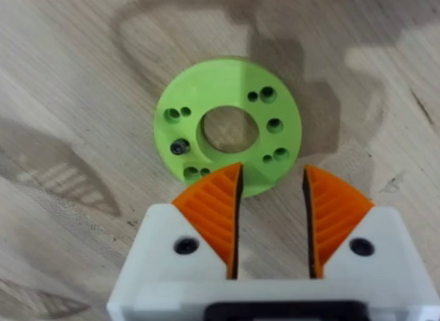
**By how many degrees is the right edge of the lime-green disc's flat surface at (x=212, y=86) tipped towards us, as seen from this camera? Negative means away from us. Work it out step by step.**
Normal (right, down, forward): (-0.09, 0.46, -0.88)
Result: 7

